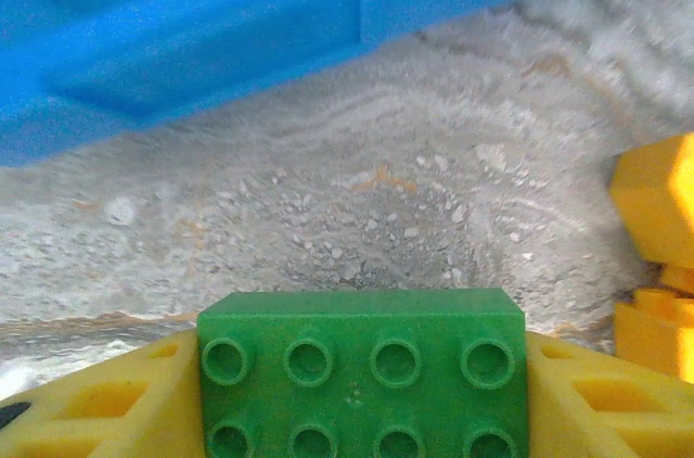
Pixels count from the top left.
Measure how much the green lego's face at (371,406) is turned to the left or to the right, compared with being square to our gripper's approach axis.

6° to the left

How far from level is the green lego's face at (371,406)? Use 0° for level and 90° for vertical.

1°

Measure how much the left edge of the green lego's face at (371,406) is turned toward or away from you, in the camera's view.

4° away from me

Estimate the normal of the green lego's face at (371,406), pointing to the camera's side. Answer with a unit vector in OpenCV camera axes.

[-0.12, 0.04, -0.99]

